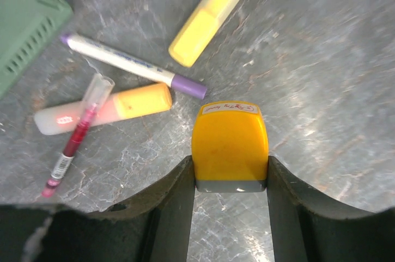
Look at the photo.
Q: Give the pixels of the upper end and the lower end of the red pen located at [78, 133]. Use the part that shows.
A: [106, 77] and [46, 197]
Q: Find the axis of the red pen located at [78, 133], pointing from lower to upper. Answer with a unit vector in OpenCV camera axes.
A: (0.54, -0.73, -0.43)
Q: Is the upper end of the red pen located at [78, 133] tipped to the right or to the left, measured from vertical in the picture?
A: Right
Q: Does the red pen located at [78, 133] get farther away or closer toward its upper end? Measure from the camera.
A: Closer
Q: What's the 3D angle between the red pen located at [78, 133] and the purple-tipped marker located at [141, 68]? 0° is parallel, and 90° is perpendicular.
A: 76 deg
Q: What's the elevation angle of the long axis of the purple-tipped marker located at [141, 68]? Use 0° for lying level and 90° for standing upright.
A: 0 deg
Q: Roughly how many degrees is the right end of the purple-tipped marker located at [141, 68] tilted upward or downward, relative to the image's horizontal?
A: Down by 21 deg
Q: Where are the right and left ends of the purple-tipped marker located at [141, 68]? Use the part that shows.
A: [205, 93] and [60, 36]
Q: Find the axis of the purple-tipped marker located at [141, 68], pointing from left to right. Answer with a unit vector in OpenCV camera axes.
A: (0.94, 0.34, 0.02)
